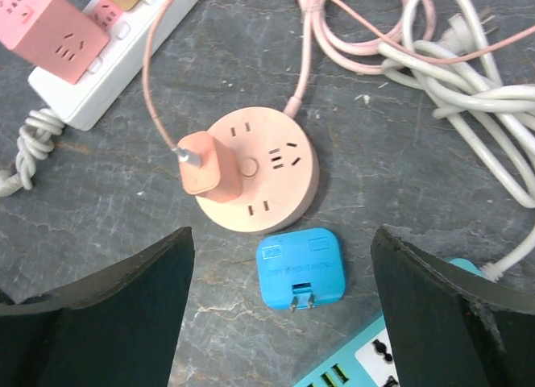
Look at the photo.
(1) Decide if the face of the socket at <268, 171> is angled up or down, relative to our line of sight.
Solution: up
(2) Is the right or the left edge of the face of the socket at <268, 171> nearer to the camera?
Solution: right
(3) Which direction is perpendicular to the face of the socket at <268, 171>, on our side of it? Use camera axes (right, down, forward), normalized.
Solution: (-0.29, -0.17, -0.94)
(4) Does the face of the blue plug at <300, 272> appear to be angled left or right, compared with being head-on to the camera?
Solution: left
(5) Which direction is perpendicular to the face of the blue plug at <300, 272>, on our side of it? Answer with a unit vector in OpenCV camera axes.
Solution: (-0.28, -0.15, -0.95)
